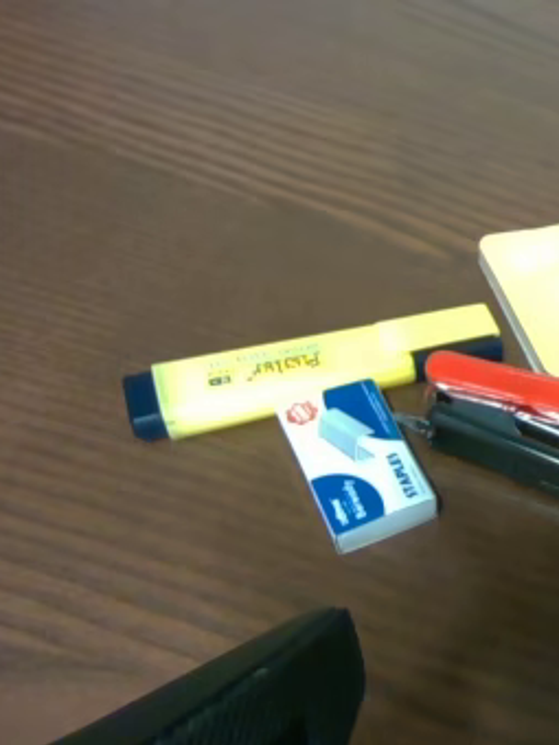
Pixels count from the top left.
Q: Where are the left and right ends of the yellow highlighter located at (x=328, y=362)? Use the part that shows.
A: (x=126, y=410) and (x=496, y=322)
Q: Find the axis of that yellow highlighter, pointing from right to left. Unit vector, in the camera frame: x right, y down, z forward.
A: x=-0.96, y=0.27, z=-0.02
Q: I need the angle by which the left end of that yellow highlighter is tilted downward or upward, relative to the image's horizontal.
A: Down by 13°
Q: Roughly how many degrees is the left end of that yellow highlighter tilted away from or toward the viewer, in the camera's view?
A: Toward by 5°
